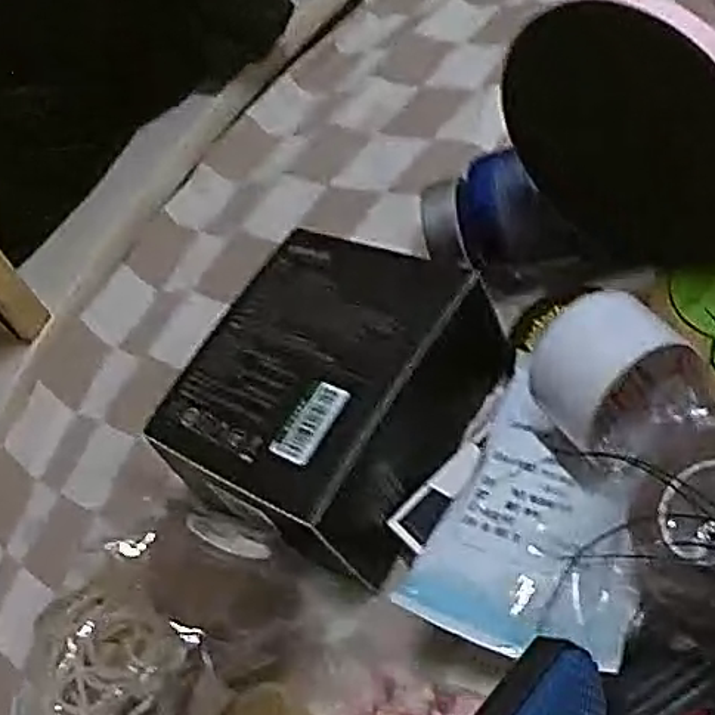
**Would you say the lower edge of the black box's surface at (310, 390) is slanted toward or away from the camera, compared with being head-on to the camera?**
toward the camera

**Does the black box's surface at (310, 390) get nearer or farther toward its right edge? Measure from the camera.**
nearer

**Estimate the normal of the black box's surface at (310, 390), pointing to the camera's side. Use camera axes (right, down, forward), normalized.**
x=-0.43, y=-0.62, z=-0.66

